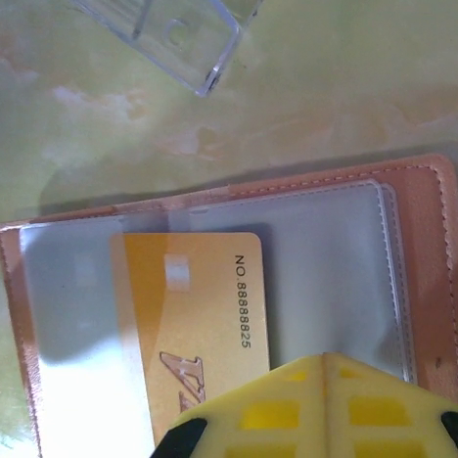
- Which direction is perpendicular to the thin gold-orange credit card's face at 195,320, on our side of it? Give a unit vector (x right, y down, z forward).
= [-0.54, 0.10, -0.83]
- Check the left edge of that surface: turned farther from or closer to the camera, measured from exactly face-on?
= farther
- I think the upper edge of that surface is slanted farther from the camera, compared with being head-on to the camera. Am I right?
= no
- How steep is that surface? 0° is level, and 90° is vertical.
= 1°
